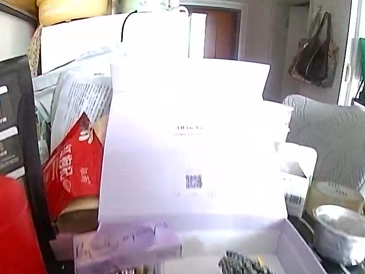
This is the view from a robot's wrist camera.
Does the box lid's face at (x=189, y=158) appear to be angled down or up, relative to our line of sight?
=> up
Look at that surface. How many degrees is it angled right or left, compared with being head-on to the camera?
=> 5 deg right
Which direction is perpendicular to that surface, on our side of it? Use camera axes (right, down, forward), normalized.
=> x=0.05, y=-0.64, z=-0.77
